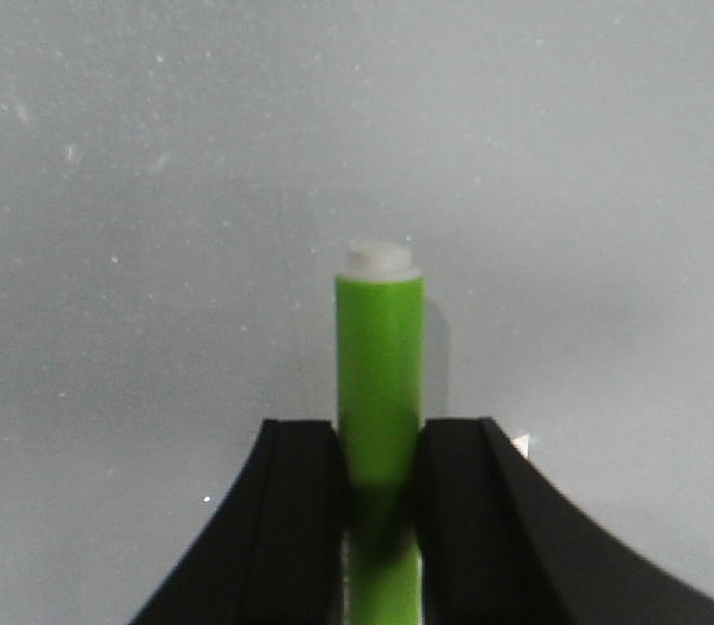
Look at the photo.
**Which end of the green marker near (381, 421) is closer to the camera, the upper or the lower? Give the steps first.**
Ends: upper (379, 242); lower (383, 624)
Axis, lower to upper (right, down, forward): (-0.02, -0.96, -0.28)
Result: upper

